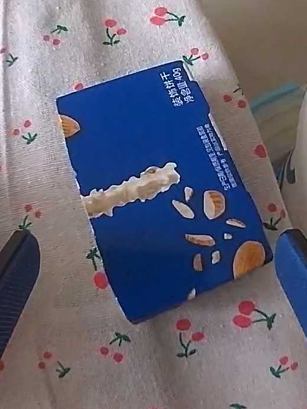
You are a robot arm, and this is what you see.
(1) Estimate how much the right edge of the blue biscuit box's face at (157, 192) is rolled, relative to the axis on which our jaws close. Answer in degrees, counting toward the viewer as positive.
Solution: -2
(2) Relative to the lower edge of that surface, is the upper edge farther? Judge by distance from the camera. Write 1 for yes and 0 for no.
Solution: 1
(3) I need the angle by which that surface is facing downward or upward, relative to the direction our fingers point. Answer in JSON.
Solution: {"direction": "up", "degrees": 36}
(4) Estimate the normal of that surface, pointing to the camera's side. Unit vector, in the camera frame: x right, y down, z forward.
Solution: (0.03, -0.19, -0.98)
